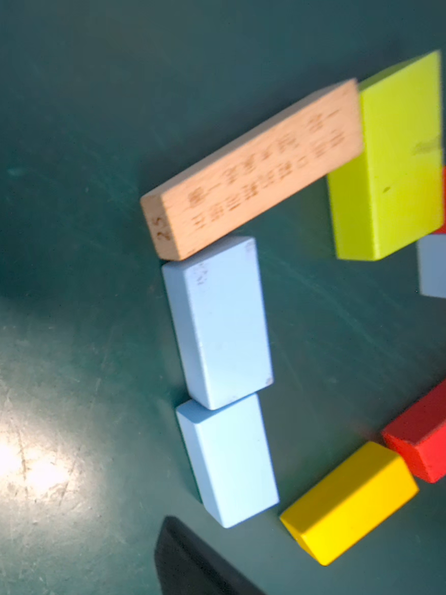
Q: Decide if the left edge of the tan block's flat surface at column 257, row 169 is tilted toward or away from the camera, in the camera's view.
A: toward the camera
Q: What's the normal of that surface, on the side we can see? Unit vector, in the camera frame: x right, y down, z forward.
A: x=0.64, y=0.23, z=-0.73
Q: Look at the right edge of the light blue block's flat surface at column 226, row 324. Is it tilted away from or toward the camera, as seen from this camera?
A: away from the camera
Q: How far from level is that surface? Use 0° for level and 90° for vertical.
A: 0°
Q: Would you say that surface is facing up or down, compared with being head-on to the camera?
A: down
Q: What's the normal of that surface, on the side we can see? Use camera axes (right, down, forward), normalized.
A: x=0.64, y=0.23, z=-0.73
